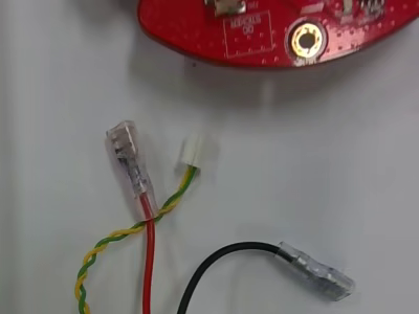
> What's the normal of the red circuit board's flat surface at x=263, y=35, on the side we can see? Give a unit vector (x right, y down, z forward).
(0.05, -0.20, -0.98)
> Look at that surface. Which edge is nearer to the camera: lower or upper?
The lower edge
